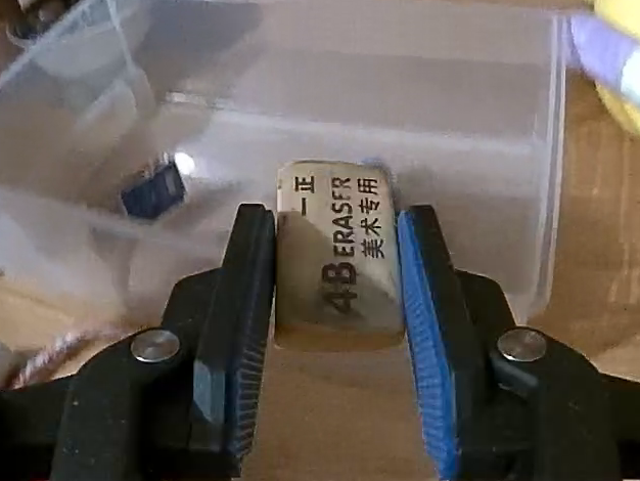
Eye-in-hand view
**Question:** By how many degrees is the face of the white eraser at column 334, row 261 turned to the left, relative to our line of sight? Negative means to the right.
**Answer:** -7

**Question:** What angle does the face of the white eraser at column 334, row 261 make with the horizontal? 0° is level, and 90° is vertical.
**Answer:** 16°

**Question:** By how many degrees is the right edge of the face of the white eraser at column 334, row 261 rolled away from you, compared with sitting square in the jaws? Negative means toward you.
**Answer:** 5

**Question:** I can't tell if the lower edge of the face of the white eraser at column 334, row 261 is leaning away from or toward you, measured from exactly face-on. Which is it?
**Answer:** Toward

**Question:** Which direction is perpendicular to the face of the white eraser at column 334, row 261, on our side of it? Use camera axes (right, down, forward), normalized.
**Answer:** [0.09, -0.52, -0.85]

